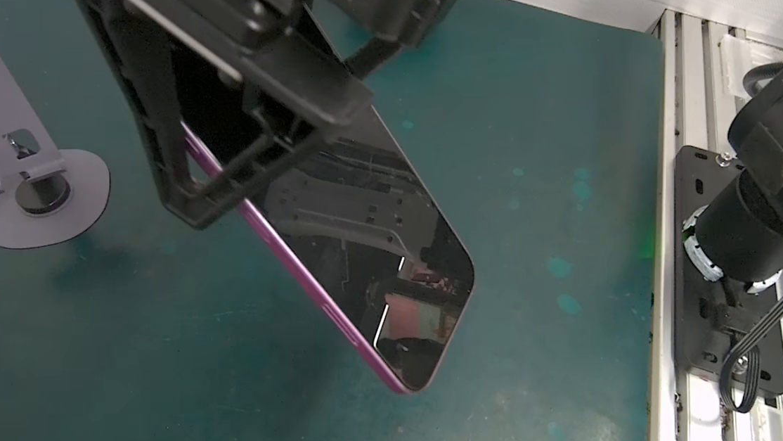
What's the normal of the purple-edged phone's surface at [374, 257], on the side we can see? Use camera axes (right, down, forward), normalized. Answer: x=0.69, y=-0.22, z=-0.69
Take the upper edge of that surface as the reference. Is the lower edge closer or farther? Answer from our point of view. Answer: Closer
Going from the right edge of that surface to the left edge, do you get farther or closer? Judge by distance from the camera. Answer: Closer
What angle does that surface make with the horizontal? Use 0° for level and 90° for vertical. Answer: 44 degrees
